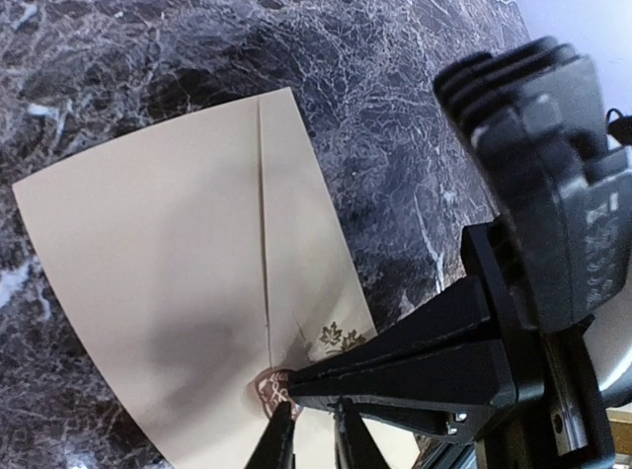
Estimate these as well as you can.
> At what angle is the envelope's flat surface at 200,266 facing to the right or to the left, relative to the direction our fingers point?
right by 39 degrees
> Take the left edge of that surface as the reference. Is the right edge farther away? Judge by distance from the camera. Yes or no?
yes
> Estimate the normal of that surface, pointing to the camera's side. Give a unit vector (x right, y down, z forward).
[0.60, -0.04, -0.80]
